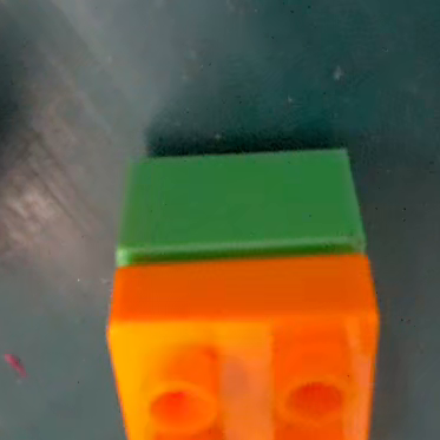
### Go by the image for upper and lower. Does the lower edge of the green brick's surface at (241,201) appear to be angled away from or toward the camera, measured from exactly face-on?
toward

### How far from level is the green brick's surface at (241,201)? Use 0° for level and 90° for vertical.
79 deg

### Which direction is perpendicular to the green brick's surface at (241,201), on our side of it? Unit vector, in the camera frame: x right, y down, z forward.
[-0.04, -0.75, -0.66]

